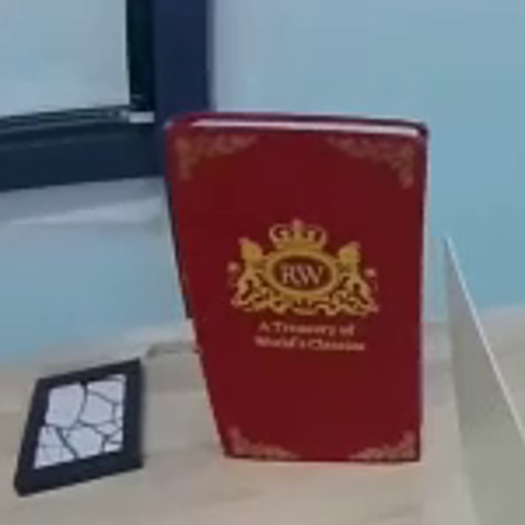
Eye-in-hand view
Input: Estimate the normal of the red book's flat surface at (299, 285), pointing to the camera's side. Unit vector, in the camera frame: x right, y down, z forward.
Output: (-0.31, 0.39, -0.87)
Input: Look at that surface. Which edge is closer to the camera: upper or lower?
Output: the upper edge
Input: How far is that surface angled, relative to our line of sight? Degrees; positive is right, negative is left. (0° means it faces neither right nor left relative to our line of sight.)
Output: -16
